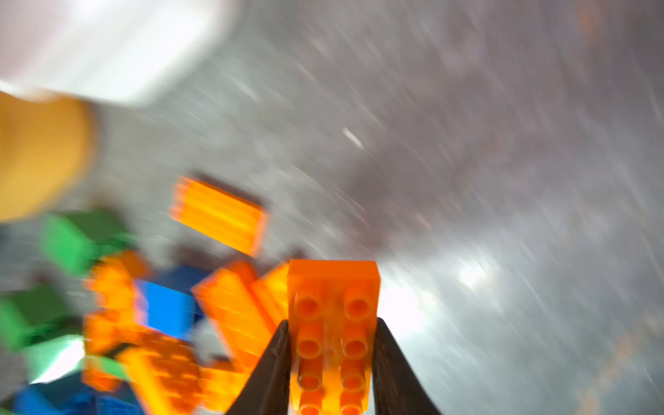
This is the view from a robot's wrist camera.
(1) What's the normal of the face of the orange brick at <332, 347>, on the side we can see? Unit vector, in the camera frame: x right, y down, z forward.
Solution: (0.02, 0.25, -0.97)
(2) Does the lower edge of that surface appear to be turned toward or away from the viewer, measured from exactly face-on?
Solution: away
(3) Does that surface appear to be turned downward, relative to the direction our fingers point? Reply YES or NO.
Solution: NO
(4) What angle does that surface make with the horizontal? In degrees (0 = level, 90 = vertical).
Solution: 16°
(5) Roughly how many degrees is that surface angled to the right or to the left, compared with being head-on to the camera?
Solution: right by 2°
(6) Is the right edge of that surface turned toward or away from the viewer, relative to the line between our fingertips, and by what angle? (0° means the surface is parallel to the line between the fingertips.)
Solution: 0°
